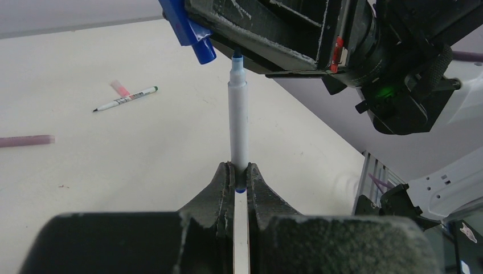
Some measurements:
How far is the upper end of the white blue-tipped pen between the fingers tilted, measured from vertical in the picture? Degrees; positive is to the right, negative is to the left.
-1

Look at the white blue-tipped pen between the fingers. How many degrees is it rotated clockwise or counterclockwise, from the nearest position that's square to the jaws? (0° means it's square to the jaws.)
1° CCW

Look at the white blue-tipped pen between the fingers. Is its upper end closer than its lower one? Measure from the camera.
Yes

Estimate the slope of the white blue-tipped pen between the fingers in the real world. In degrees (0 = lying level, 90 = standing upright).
56°

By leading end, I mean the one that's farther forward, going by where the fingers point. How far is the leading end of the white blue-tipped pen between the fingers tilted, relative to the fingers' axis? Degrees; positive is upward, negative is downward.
67

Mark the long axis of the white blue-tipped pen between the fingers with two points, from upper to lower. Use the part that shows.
column 236, row 49 and column 240, row 192

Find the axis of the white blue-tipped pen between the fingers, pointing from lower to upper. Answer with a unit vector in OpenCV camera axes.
x=-0.02, y=-0.90, z=-0.44

